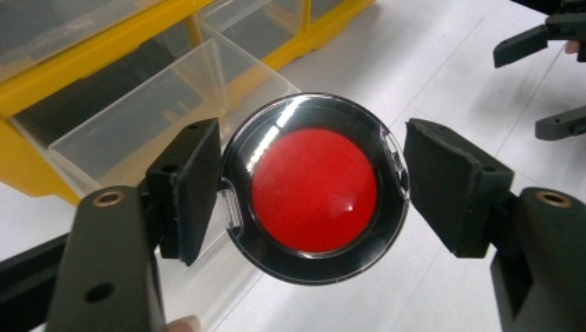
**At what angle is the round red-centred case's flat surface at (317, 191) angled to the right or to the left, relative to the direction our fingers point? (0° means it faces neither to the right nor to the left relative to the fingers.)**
Right by 1 degree.

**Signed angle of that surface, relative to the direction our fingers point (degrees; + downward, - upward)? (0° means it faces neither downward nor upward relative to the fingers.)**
-27

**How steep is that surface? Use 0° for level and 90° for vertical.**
19 degrees.

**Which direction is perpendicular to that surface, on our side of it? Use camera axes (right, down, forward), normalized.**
x=0.01, y=-0.16, z=-0.99

